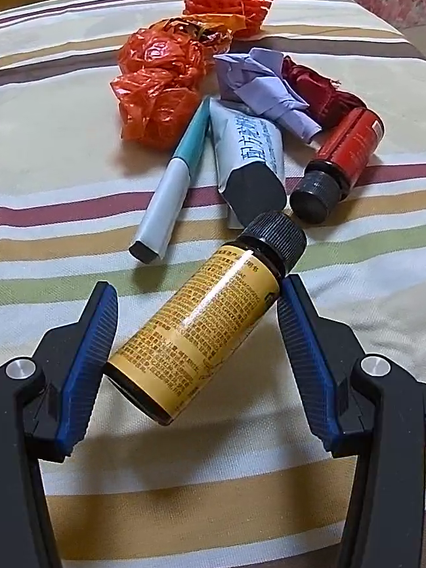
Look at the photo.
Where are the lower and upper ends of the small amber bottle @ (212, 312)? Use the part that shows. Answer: (132, 402) and (289, 218)
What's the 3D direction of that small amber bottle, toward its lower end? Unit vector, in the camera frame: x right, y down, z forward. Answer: x=-0.60, y=0.69, z=-0.40
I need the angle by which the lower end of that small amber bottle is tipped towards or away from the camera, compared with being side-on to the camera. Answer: 22 deg towards
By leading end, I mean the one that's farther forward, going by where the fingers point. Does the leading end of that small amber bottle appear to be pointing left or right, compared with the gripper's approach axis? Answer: right
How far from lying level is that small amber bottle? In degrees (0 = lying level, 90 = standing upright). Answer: 1 deg
